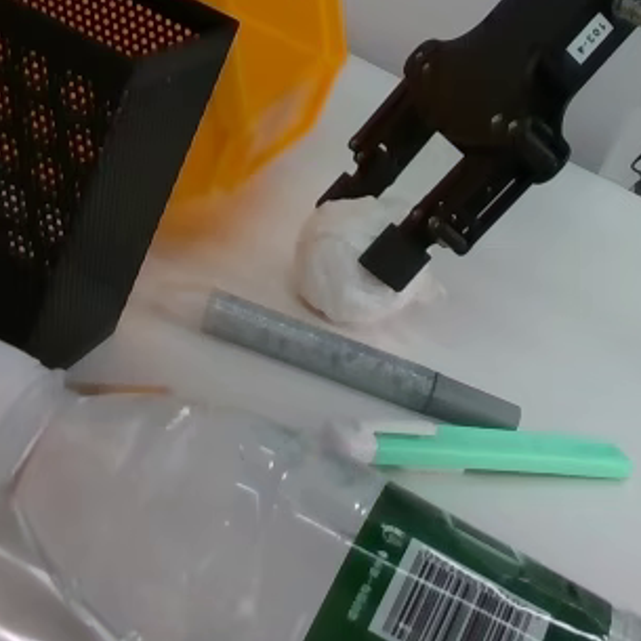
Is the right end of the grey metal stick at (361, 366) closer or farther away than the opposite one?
farther away
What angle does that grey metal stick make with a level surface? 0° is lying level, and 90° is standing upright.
0°
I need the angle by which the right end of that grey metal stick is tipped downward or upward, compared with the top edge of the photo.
down by 20°
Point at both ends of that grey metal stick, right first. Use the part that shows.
(518, 425) and (205, 309)
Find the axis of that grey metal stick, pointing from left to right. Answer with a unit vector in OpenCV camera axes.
x=0.93, y=0.35, z=0.12
